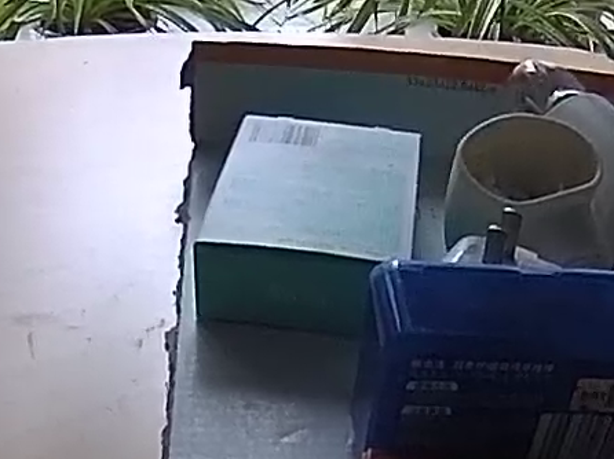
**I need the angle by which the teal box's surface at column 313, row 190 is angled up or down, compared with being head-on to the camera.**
61 degrees up

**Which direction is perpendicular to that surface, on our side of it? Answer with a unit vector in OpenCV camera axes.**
x=0.05, y=-0.85, z=-0.52

